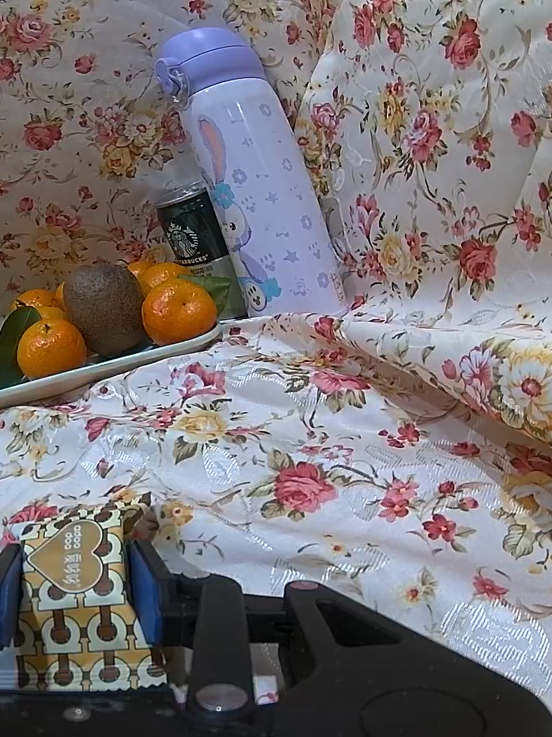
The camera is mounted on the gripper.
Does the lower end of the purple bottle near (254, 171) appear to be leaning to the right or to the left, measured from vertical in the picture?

right

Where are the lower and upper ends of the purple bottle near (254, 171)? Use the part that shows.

(296, 321) and (196, 27)

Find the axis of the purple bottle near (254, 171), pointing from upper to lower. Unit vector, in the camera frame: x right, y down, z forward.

x=0.20, y=0.94, z=0.28

